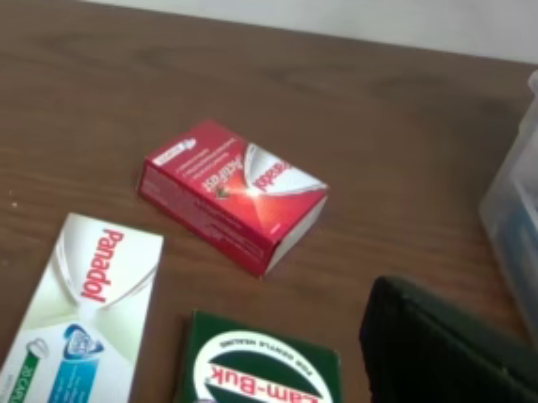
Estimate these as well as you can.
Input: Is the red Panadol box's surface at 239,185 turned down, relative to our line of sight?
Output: nope
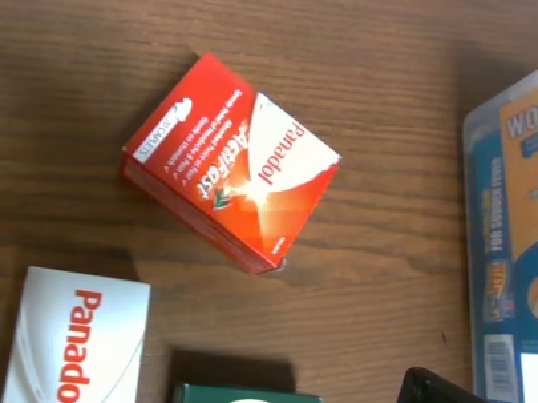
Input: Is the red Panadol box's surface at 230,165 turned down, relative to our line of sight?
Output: nope
